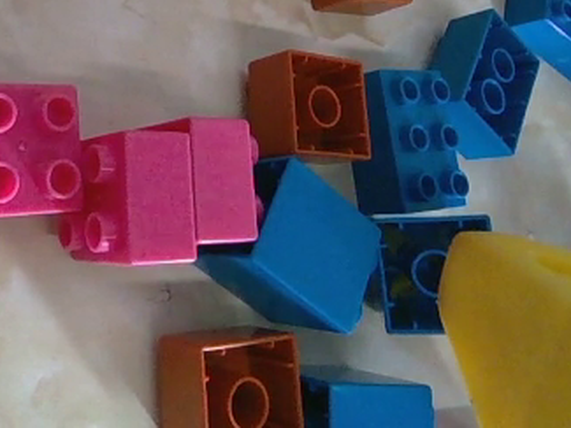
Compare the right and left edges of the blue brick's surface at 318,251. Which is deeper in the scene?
Right

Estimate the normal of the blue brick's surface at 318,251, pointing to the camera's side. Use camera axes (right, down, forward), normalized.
(0.64, -0.01, -0.77)

